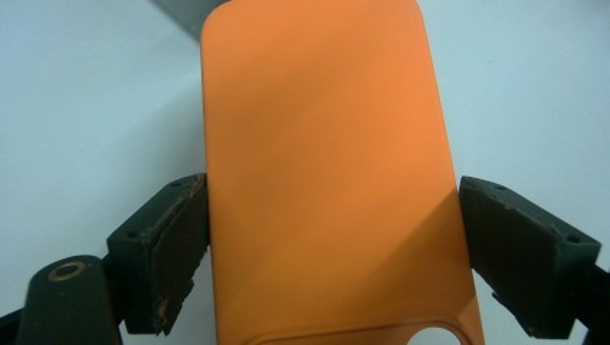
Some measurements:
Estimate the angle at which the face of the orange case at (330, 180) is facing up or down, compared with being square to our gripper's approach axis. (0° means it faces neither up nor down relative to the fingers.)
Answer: up by 28 degrees
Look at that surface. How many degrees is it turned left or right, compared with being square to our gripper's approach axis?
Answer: left by 2 degrees
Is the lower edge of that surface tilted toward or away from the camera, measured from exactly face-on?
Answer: toward
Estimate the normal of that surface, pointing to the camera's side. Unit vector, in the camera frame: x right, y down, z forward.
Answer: (-0.03, -0.18, -0.98)
